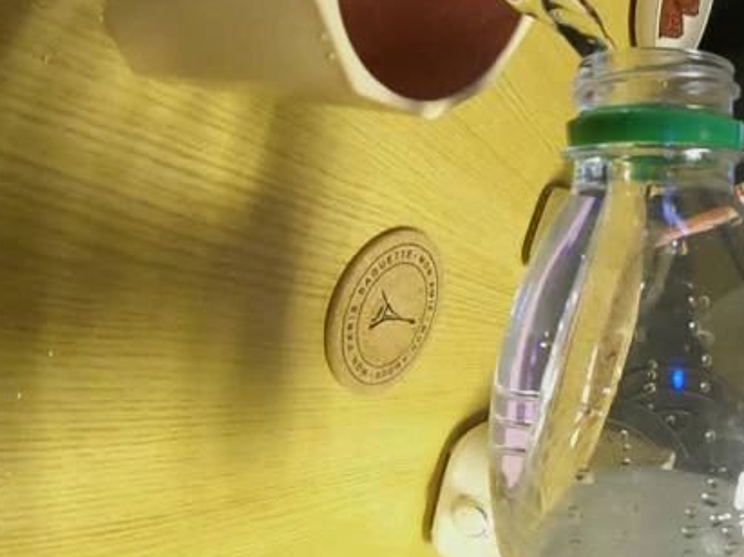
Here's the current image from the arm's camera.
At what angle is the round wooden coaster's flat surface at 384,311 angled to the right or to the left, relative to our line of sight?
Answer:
To the right by 55°
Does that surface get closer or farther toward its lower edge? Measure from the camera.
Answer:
Farther
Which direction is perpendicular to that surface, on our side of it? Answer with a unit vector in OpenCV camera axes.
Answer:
x=0.78, y=0.22, z=-0.59
